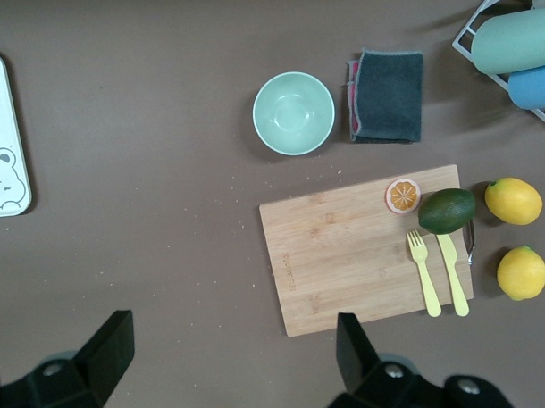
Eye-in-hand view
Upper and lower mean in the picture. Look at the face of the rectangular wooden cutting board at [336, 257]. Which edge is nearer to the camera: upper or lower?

The upper edge.

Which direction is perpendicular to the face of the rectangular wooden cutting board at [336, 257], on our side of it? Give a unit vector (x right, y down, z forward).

x=0.03, y=0.16, z=-0.99

